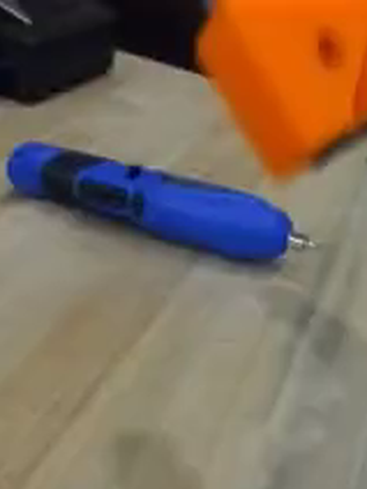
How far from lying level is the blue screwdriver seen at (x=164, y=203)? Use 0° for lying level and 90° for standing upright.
1 deg
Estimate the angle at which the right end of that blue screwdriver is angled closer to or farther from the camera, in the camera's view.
closer by 15 deg
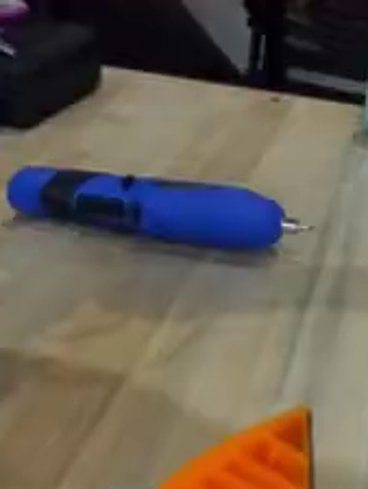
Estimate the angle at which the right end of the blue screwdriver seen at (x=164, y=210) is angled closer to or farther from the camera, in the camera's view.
closer by 16 deg
